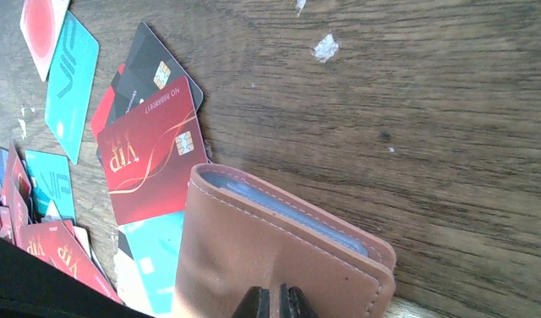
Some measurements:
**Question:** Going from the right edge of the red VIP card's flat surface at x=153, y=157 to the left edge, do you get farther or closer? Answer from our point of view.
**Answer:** Farther.

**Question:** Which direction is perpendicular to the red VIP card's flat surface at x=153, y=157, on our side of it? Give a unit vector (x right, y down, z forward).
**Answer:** (-0.60, 0.07, -0.80)

